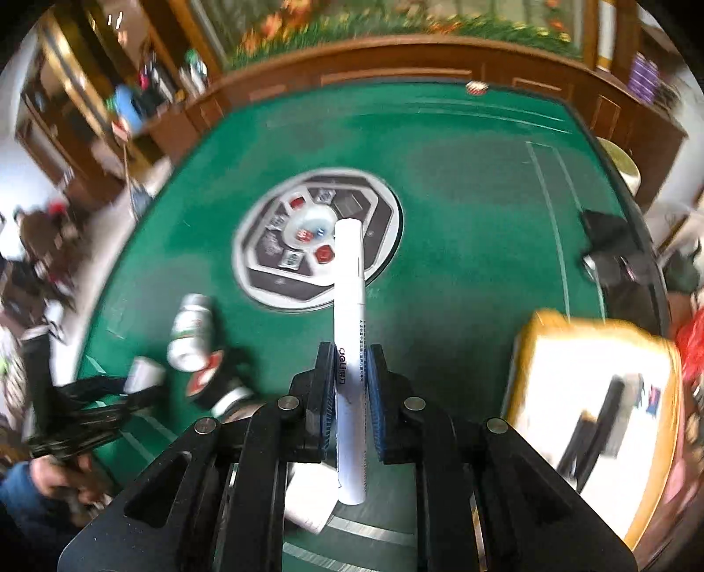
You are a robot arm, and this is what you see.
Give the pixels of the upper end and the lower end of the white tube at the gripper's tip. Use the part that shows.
(349, 218) and (351, 504)
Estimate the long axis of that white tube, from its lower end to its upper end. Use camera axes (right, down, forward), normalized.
[-0.01, -0.99, 0.16]
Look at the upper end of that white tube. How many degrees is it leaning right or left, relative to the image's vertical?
Left by 1°.
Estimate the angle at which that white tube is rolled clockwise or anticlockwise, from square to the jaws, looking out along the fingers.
Anticlockwise by 1°.
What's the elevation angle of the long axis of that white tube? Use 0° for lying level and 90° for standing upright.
18°.
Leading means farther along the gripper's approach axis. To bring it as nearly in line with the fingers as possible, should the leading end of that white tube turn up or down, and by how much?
Turn it down by 66°.
